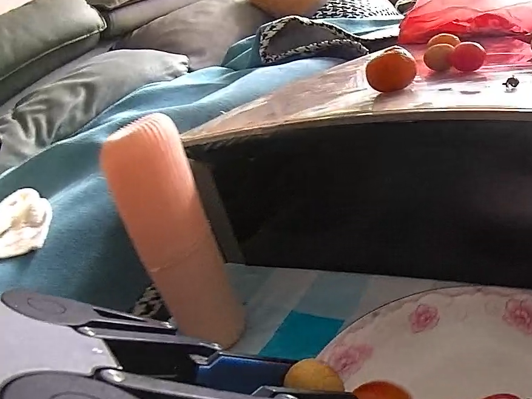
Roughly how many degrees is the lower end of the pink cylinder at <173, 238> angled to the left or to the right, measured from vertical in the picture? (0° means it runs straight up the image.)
23 degrees to the right
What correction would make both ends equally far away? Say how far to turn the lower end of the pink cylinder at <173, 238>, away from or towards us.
turn it 22 degrees towards us
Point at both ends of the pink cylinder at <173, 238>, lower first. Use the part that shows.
<227, 349> and <131, 123>
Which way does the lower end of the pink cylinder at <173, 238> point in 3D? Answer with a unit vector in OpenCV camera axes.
[0.30, 0.88, 0.36]
